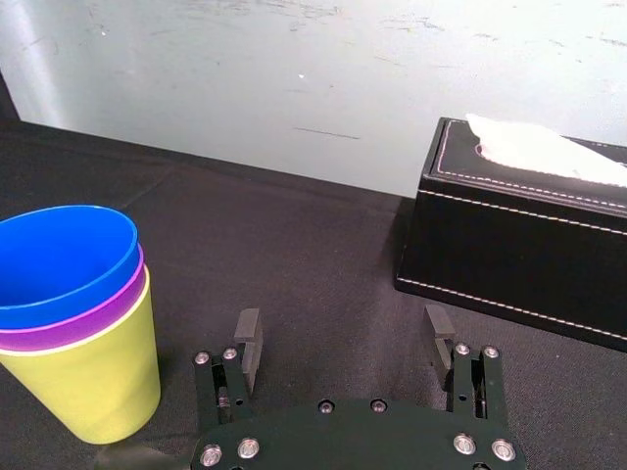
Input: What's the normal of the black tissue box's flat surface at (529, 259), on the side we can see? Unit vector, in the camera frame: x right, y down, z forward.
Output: (-0.35, 0.54, -0.76)
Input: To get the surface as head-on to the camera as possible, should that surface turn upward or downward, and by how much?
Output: Turn it upward by 36 degrees.
